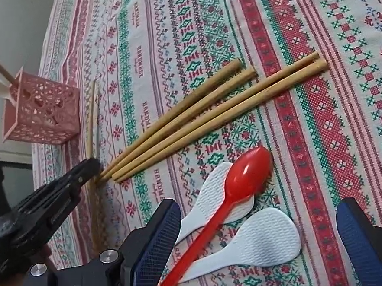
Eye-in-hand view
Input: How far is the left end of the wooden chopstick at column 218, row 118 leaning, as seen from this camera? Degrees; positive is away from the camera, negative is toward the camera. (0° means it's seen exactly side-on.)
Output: 28
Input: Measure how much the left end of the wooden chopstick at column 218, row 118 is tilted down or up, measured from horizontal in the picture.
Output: 30° down
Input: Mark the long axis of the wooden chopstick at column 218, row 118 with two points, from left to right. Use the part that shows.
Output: column 114, row 180 and column 325, row 60
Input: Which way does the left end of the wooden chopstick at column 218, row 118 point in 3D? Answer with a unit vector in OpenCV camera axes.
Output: [-0.76, 0.42, 0.50]
